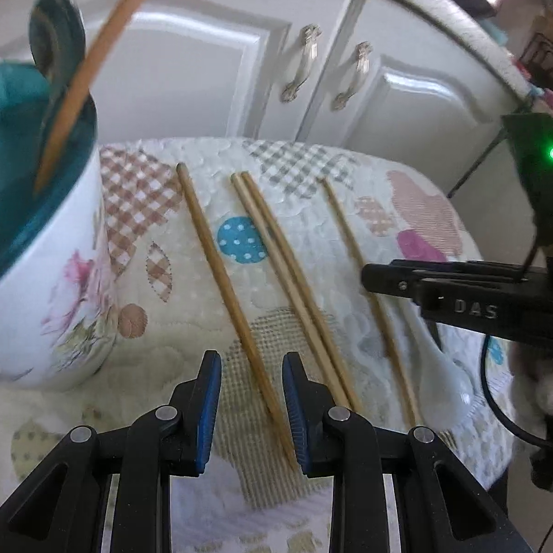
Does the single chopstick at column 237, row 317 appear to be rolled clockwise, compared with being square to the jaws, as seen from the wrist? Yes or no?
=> no
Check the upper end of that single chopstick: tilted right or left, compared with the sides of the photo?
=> left
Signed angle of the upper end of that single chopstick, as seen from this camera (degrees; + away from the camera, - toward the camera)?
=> 23
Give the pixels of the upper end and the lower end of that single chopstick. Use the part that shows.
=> column 178, row 163 and column 300, row 468
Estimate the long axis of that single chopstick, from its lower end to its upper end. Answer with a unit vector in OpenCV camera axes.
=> [-0.40, -0.85, 0.35]
